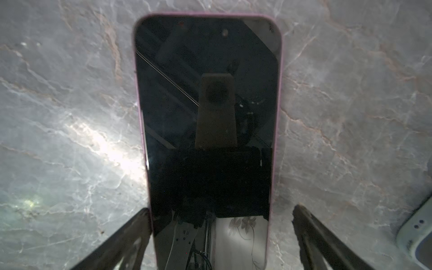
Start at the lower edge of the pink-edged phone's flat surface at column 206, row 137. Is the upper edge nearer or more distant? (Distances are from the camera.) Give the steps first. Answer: Normal (right, down, forward): x=0.04, y=0.21, z=-0.98
Result: Nearer.
